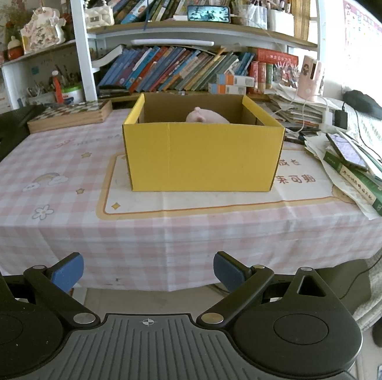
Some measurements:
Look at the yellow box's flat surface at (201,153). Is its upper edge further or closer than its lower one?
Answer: Closer
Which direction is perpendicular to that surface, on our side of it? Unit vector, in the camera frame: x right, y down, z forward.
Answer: [0.06, 0.61, -0.79]
